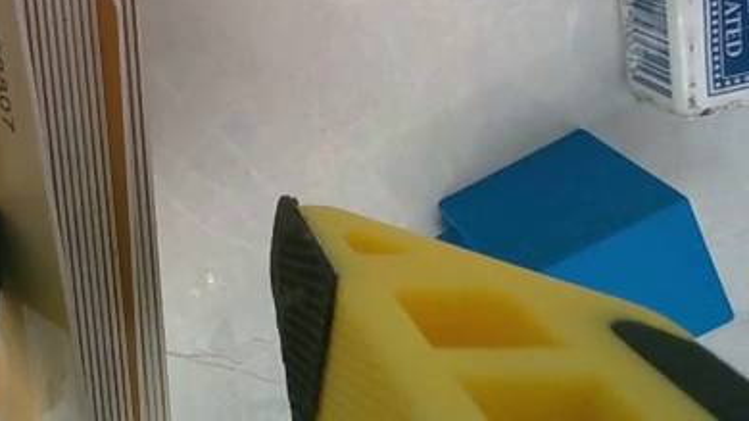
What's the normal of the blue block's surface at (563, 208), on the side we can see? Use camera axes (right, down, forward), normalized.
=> x=-0.34, y=-0.70, z=-0.62
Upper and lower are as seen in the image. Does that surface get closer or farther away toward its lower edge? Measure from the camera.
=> Closer.
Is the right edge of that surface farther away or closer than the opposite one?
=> Closer.
